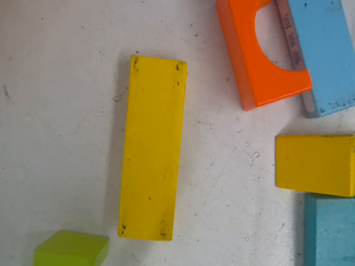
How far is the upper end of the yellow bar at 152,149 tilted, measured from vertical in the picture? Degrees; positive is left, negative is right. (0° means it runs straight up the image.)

-5

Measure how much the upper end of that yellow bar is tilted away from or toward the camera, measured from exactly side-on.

toward the camera by 5 degrees

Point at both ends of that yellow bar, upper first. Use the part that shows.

159,58 and 144,240

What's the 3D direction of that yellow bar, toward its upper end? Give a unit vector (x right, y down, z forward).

[0.09, -1.00, -0.01]

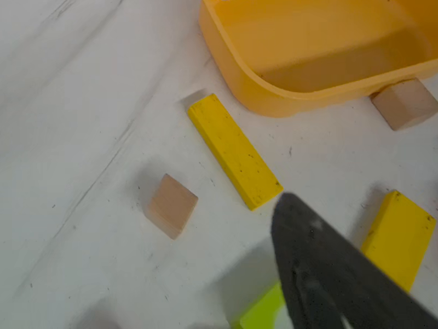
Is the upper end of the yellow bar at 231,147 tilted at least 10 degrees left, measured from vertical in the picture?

yes

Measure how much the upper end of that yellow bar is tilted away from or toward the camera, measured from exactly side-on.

away from the camera by 7 degrees

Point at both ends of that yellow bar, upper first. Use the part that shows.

199,99 and 267,201

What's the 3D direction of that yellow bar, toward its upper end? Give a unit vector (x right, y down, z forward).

[-0.53, -0.84, 0.11]

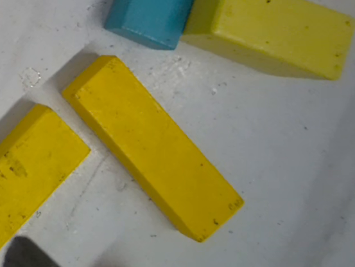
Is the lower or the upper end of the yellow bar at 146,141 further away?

the lower end

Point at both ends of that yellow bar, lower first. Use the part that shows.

224,231 and 83,68

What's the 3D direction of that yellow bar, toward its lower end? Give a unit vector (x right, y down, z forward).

[0.50, 0.71, 0.50]

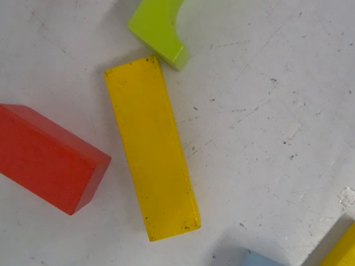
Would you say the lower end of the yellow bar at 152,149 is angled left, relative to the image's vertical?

no

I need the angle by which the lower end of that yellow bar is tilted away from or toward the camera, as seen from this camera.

away from the camera by 4 degrees

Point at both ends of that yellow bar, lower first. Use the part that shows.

177,235 and 127,63

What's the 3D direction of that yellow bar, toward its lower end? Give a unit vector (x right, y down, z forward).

[0.29, 0.96, 0.05]

